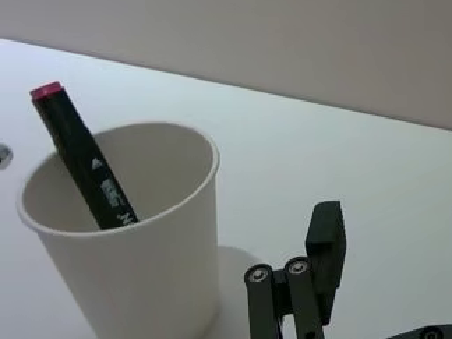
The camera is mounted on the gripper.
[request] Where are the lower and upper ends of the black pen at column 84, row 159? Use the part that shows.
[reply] column 124, row 229 and column 42, row 86
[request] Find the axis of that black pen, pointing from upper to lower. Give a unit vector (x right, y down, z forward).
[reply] (0.48, 0.87, 0.13)
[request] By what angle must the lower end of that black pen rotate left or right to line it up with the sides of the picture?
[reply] turn it left by 30 degrees
